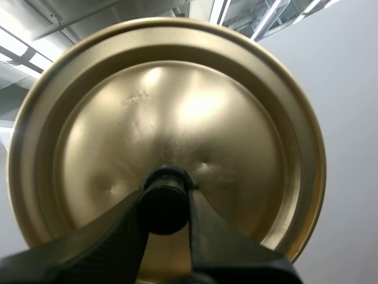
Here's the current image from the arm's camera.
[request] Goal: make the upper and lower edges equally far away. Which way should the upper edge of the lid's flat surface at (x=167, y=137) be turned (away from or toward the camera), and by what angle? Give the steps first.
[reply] Normal (right, down, forward): [0.01, 0.03, -1.00]
Result: 0 deg
